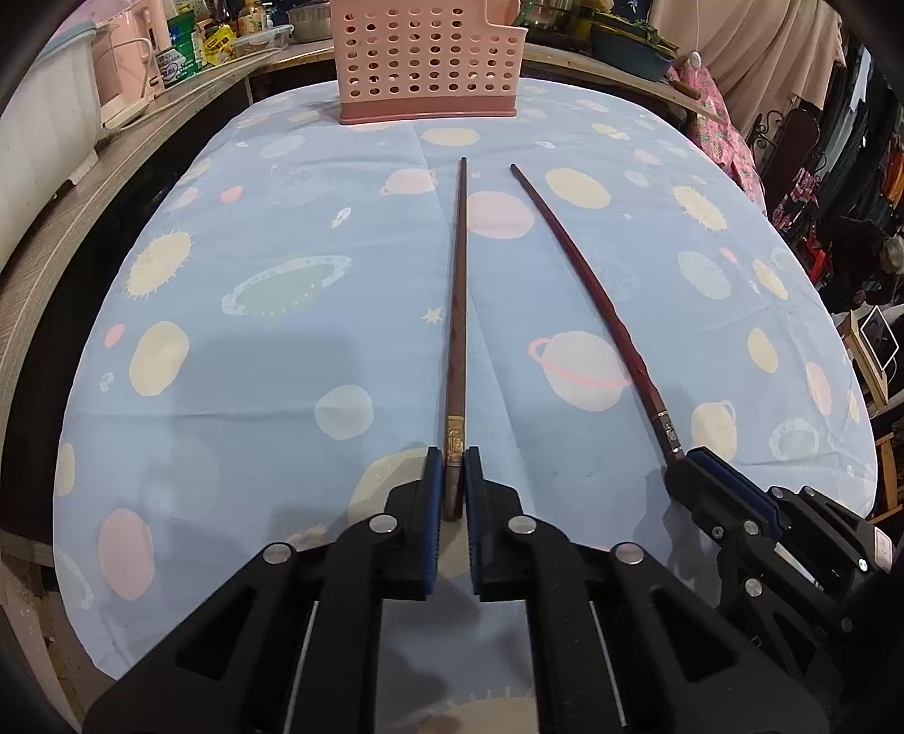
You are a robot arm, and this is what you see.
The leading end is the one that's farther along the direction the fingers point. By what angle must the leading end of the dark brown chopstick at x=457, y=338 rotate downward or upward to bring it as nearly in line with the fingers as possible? Turn it 46° downward
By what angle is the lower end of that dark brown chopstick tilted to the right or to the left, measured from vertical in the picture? 2° to the left
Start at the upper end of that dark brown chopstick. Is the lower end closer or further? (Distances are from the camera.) Closer
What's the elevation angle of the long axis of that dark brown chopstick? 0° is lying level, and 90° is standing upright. 1°
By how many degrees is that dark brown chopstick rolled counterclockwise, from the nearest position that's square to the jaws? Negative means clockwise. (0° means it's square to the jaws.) -3
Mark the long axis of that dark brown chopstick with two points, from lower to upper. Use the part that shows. x=451, y=520 and x=463, y=157
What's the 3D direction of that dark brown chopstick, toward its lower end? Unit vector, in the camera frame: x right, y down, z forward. (-0.03, 0.87, -0.48)
